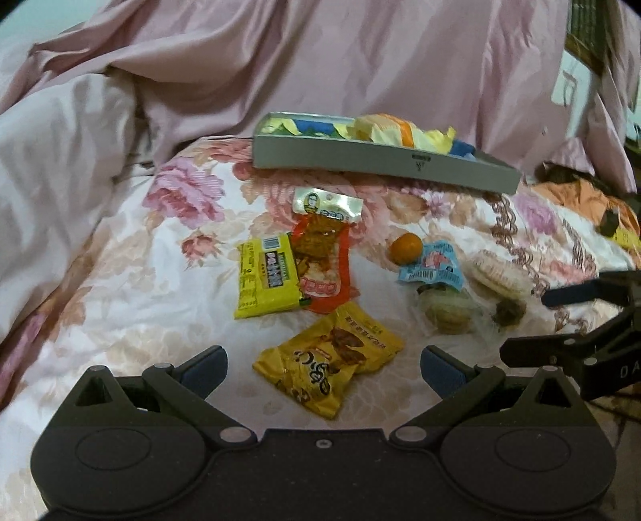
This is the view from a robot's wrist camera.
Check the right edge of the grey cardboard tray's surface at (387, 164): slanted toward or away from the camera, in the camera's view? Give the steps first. Normal (right, down, forward): x=0.09, y=0.67, z=-0.74
Result: Away from the camera
